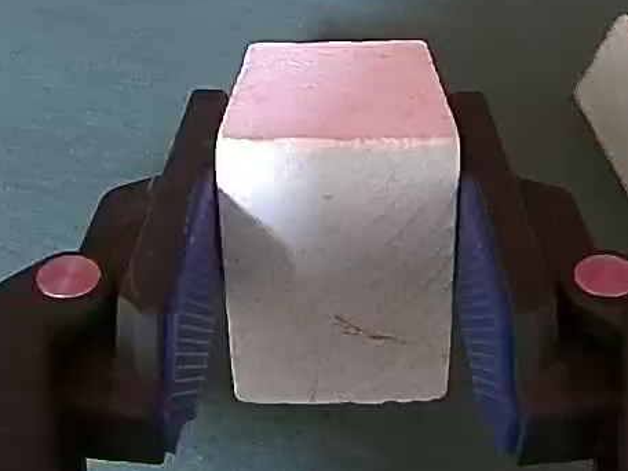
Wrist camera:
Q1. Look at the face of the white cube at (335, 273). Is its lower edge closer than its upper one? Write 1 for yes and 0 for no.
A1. 0

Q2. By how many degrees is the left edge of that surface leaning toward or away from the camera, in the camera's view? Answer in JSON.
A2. {"direction": "away", "degrees": 2}

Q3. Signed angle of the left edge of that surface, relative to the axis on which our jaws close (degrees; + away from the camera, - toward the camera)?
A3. 2

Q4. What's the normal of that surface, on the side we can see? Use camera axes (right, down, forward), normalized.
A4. (-0.05, 0.55, -0.84)

